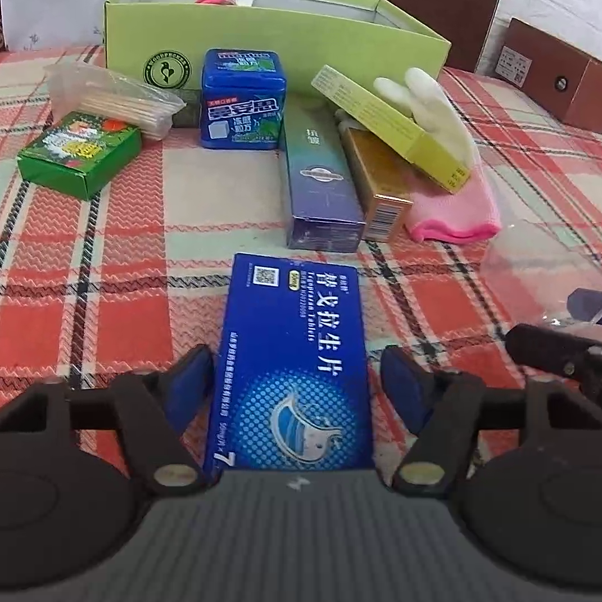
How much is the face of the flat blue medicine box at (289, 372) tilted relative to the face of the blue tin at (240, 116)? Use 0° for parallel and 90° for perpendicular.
89 degrees
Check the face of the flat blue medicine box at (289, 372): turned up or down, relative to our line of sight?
Up
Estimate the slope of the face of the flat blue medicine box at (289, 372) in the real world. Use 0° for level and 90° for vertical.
4 degrees
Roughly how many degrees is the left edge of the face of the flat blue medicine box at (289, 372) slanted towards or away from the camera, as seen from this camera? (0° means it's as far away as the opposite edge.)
7 degrees towards
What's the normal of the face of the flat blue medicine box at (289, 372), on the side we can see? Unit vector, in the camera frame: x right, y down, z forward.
[0.13, -0.63, -0.77]
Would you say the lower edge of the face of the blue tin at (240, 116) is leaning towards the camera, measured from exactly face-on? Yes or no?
No
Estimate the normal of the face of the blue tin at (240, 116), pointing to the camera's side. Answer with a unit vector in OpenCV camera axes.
[0.18, 0.79, -0.59]
